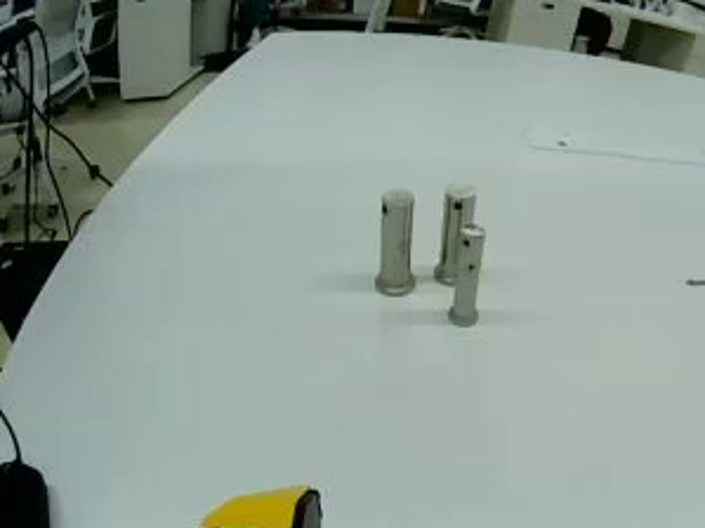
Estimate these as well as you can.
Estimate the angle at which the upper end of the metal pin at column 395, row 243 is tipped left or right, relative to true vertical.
0 degrees

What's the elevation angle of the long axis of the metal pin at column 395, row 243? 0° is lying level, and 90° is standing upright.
81 degrees

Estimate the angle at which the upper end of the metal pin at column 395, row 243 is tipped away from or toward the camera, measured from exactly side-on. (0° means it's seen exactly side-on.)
Toward the camera by 26 degrees

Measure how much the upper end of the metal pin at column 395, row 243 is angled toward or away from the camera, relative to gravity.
Away from the camera by 9 degrees

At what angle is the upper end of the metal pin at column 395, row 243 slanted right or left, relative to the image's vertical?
Right by 3 degrees

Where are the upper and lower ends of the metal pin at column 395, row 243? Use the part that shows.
column 399, row 191 and column 394, row 295

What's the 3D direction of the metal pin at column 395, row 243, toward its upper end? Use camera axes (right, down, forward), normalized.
[-0.01, -0.89, -0.46]

